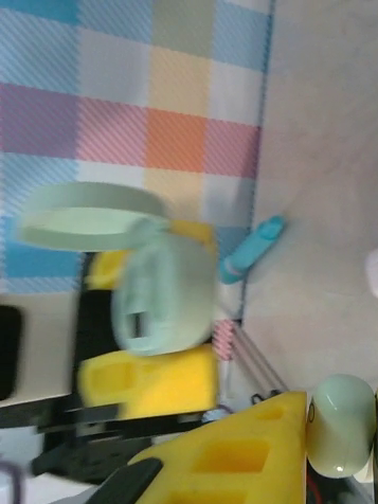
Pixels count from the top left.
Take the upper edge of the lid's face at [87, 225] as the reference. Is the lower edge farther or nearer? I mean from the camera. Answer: farther
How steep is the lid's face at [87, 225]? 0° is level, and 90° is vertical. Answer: 87 degrees
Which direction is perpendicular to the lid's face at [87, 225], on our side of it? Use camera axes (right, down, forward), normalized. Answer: (-0.02, 0.97, -0.24)
